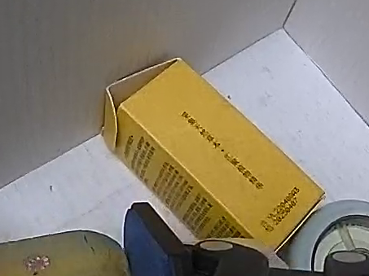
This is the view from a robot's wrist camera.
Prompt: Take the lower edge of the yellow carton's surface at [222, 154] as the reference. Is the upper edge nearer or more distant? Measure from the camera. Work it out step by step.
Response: Normal (right, down, forward): [0.19, -0.44, -0.88]
Result: more distant

